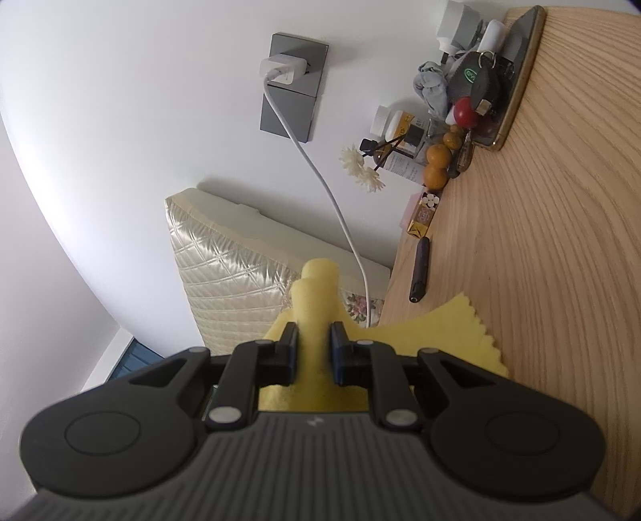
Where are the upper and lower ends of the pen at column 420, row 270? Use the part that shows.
column 424, row 236 and column 416, row 303
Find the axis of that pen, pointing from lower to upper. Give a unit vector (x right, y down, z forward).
[0.32, -0.69, 0.65]
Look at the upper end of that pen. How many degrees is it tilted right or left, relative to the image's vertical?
7° right
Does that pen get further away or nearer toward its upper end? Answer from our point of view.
Further away
